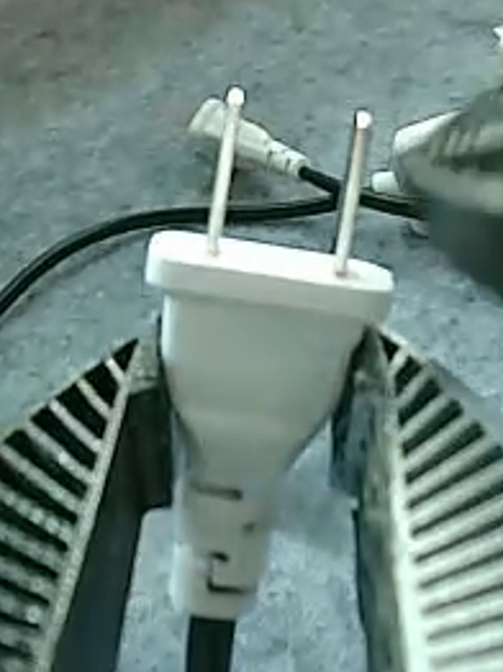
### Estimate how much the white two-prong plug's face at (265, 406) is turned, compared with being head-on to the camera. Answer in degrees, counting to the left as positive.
5

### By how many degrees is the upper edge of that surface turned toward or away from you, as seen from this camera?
34 degrees toward.

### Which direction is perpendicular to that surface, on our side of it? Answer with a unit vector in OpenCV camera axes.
[-0.08, 0.51, -0.85]

